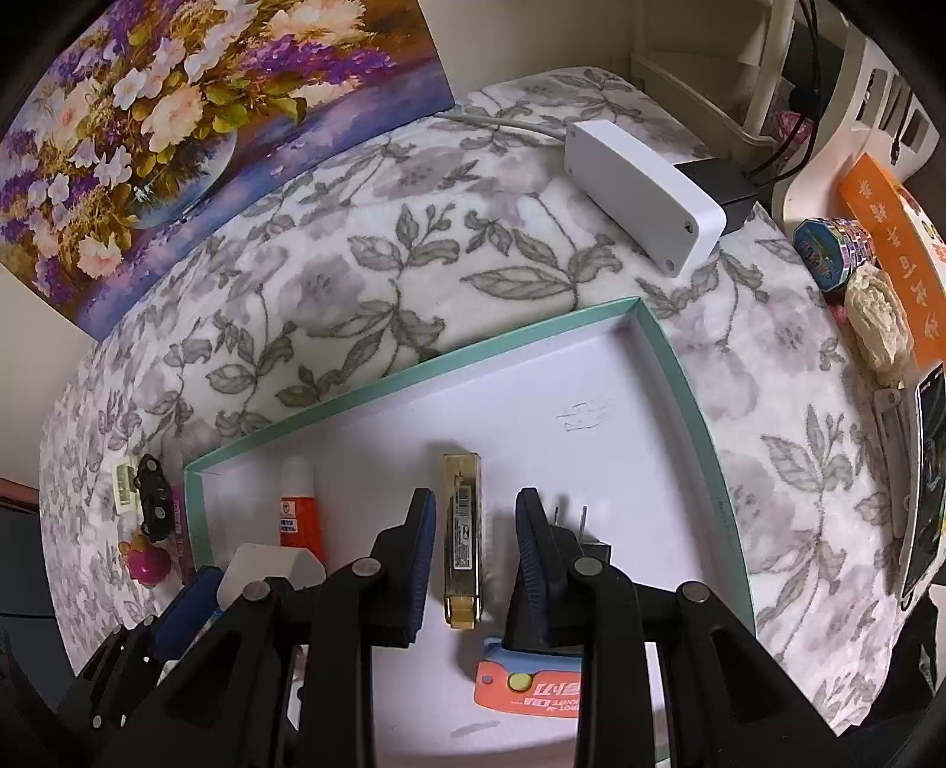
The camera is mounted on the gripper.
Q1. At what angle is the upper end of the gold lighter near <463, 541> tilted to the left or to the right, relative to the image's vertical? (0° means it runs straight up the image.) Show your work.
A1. Ends: upper <465, 453>; lower <462, 628>
Result: 1 degree right

